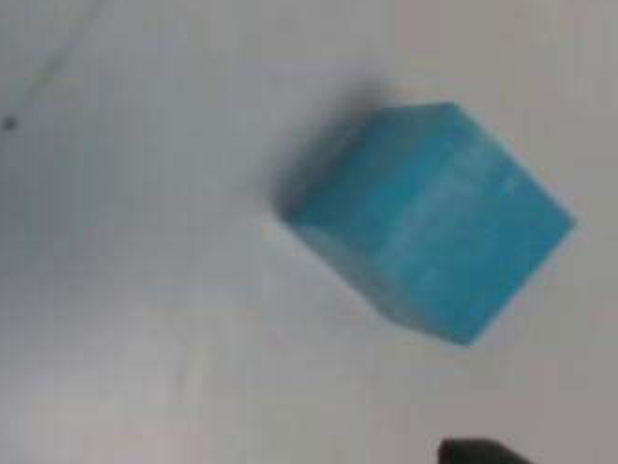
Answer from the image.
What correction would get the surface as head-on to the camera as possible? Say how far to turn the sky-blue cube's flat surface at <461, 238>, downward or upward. turn it 4 deg upward
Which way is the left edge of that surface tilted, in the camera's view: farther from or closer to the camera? closer to the camera
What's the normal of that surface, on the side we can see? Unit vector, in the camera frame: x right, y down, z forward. [0.32, 0.07, -0.95]
